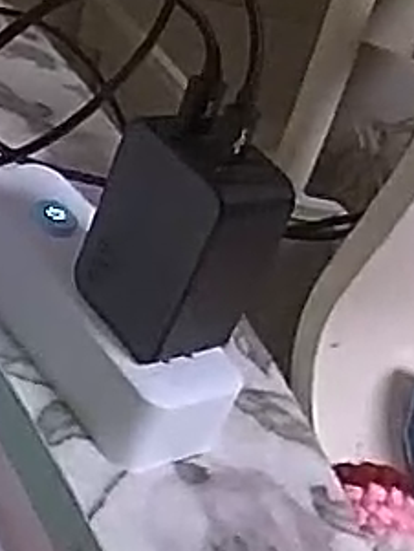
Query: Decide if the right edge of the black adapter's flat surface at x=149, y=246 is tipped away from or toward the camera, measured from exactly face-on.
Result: toward
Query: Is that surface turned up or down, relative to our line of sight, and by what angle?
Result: 13° down
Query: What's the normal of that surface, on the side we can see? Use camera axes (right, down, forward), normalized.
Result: [-0.64, 0.17, -0.75]
